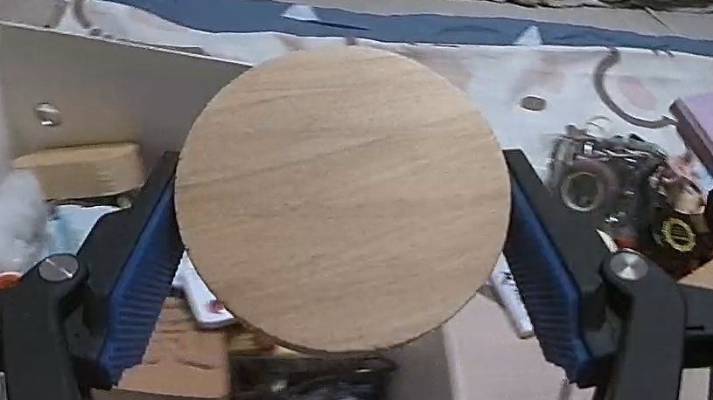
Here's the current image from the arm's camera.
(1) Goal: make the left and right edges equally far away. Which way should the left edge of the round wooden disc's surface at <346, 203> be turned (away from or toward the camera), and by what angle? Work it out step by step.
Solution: Normal (right, down, forward): (0.09, -0.32, -0.94)
Result: turn it away from the camera by 5°
